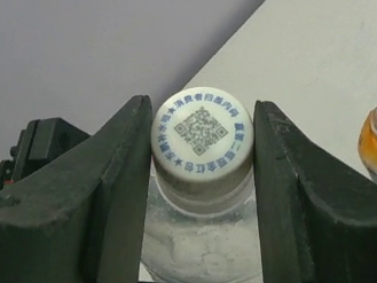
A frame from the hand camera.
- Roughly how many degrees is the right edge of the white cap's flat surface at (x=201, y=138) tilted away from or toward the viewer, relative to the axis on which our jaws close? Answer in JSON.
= {"direction": "toward", "degrees": 1}
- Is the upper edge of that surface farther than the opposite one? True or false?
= True.
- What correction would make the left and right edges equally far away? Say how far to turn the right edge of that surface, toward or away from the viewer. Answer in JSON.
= {"turn": "away", "degrees": 2}
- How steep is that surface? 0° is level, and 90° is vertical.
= 24 degrees.
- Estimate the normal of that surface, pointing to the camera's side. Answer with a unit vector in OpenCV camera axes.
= [-0.06, -0.40, -0.92]
